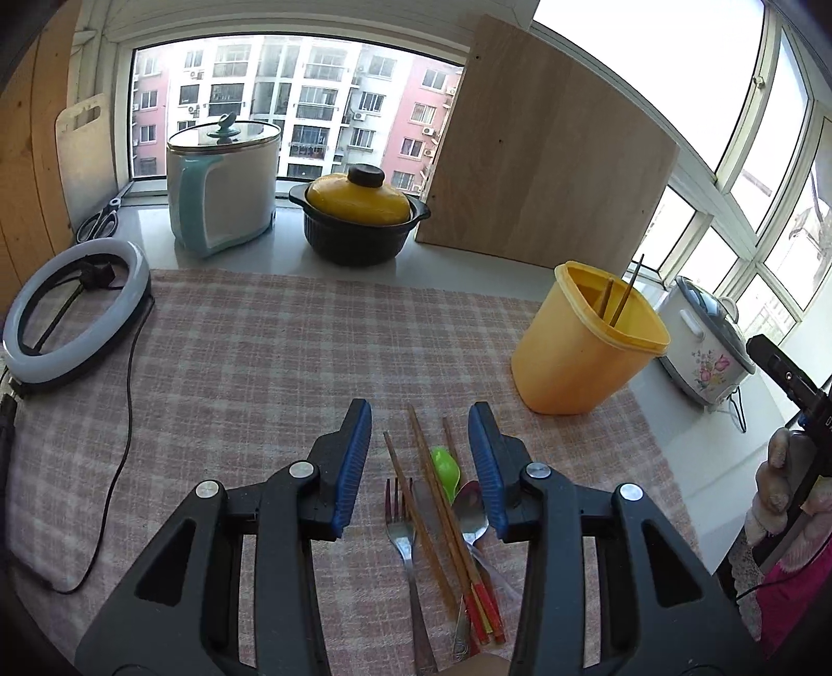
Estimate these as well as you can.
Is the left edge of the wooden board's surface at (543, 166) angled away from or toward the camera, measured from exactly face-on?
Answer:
Toward
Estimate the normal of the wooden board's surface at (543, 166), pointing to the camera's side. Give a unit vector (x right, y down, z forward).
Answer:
(0.21, 0.66, -0.73)
